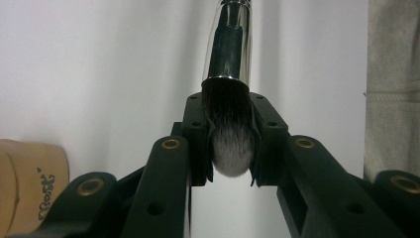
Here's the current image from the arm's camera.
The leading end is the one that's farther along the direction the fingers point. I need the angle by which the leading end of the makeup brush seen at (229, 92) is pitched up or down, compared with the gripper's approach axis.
Up by 64°
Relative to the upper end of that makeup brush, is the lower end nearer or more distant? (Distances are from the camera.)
Nearer
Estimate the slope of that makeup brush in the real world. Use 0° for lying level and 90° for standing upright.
4°
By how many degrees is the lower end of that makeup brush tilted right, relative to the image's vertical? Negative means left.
2
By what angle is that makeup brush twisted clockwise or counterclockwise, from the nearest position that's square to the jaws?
Counterclockwise by 2°
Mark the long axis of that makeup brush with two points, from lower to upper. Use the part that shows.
(232, 177) and (225, 0)
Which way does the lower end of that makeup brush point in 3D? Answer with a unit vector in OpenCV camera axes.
[0.02, 0.99, -0.14]
